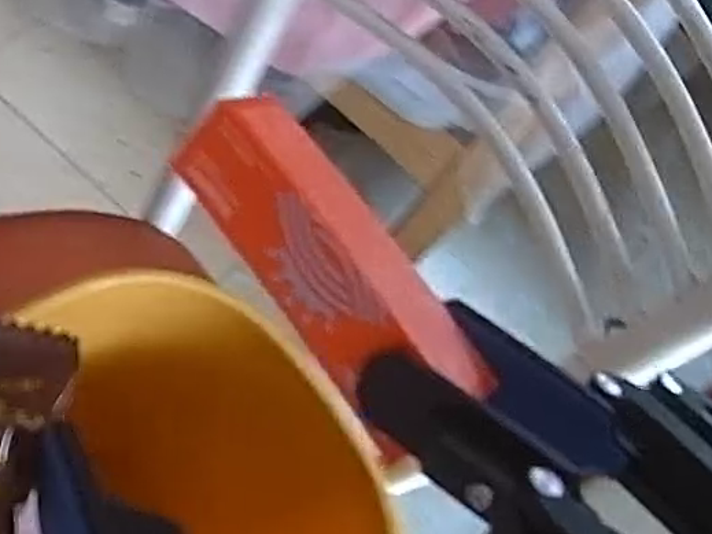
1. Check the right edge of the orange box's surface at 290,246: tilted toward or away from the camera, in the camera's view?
toward the camera
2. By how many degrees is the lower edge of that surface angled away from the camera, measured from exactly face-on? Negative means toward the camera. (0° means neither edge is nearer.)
10
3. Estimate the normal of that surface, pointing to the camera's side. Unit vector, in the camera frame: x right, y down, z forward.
x=-0.43, y=0.17, z=-0.88
